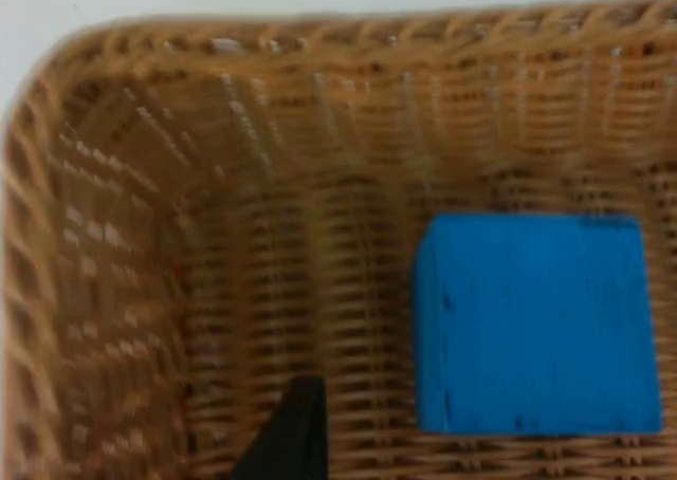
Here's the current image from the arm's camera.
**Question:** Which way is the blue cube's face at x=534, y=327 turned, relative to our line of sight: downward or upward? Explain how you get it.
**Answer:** Normal (right, down, forward): [-0.01, -0.26, -0.97]
Result: Upward.

